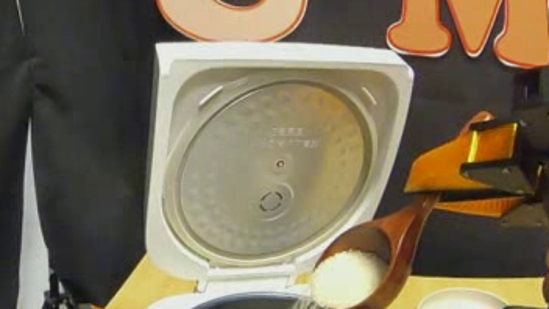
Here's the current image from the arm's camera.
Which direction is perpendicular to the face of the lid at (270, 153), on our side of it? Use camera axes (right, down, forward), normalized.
(0.30, 0.48, -0.83)
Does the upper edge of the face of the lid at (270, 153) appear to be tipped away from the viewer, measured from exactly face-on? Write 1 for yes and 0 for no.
0
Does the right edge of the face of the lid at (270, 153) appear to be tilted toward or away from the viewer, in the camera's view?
Away from the viewer
